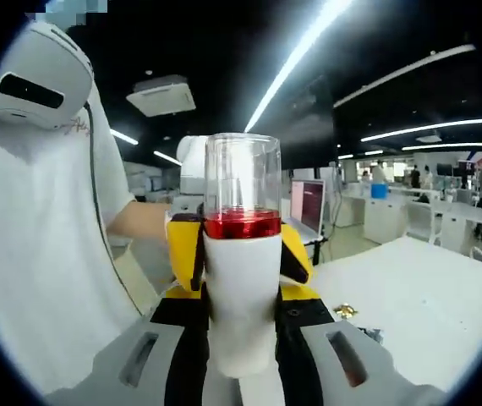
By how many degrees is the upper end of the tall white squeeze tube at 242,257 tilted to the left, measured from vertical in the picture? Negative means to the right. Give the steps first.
Ends: upper 243,133; lower 241,377
Result: -1
